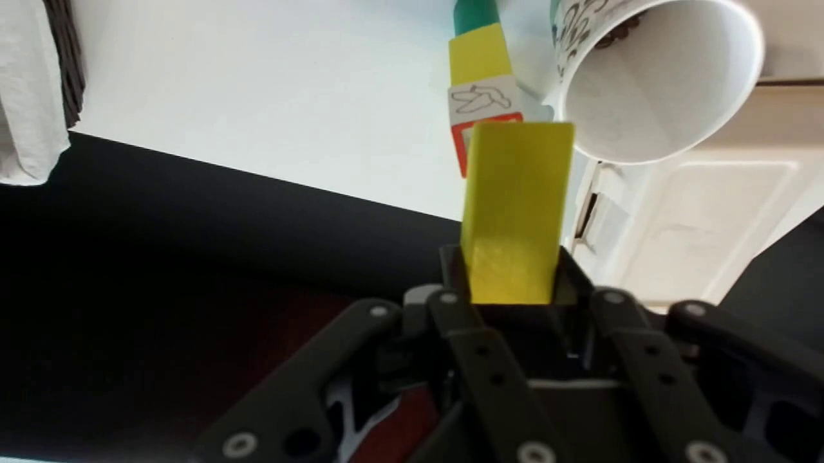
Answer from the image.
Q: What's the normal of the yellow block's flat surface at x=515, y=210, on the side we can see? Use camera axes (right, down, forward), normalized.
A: [-0.02, 0.33, -0.94]
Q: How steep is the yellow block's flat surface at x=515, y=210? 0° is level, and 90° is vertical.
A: 28 degrees
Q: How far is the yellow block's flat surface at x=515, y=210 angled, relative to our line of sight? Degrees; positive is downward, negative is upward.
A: 17
